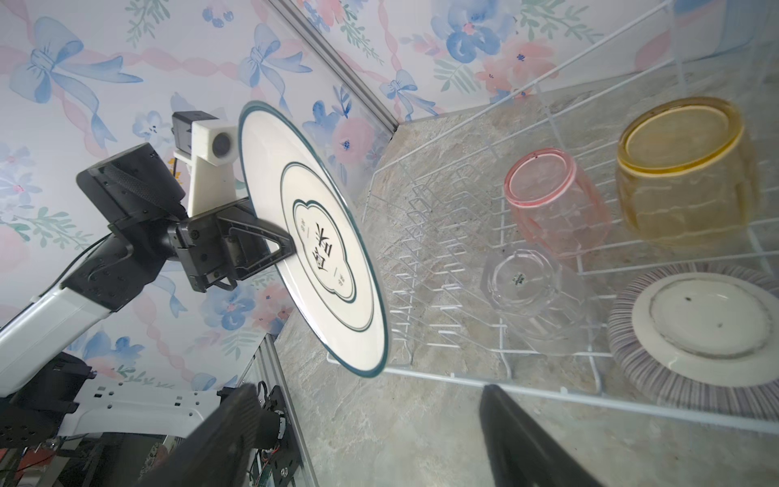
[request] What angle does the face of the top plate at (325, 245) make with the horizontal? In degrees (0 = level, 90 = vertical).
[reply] 50 deg
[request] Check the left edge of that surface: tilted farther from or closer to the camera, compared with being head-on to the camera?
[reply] farther
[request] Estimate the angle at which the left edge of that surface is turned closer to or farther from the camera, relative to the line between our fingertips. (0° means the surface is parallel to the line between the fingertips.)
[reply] farther by 50 deg
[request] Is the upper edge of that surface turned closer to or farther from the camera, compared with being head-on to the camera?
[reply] closer
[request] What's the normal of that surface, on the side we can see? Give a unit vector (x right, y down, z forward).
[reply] [-0.72, 0.38, -0.58]
